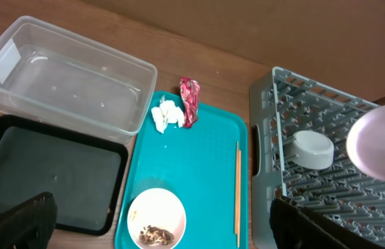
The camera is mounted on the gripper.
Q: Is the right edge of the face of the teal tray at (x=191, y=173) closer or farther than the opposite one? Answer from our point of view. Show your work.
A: Normal (right, down, forward): (0.41, -0.38, -0.83)
Result: farther
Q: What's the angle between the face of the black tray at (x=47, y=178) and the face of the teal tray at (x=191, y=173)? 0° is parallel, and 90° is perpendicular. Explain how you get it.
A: Normal (right, down, forward): (0.41, -0.38, -0.83)
Other normal: (0.41, -0.38, -0.83)
Result: 0 degrees
